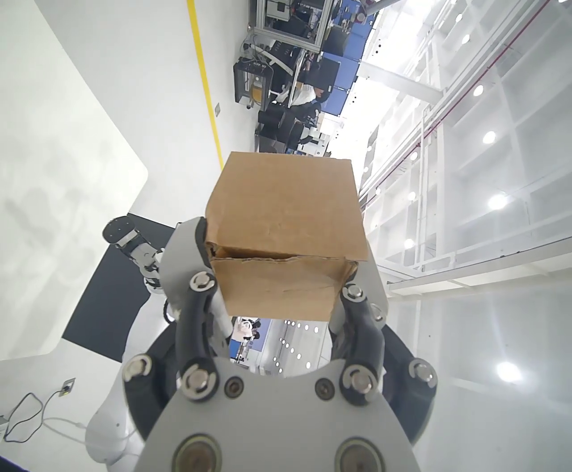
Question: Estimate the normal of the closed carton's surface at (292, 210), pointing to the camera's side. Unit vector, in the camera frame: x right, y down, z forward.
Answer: x=0.07, y=-0.56, z=-0.82

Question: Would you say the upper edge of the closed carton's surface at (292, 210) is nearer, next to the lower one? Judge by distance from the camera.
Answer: no

